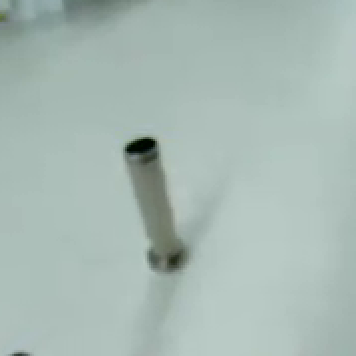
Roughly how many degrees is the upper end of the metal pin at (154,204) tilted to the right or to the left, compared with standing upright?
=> 1° to the left
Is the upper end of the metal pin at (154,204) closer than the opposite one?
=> yes
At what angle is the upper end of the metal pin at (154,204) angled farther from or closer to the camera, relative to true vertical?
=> 0°
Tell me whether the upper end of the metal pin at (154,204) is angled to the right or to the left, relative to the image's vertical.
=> to the left
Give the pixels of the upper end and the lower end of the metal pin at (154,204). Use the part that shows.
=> (137,138) and (172,270)
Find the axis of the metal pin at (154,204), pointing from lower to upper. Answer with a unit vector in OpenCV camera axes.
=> (-0.15, -0.76, -0.63)
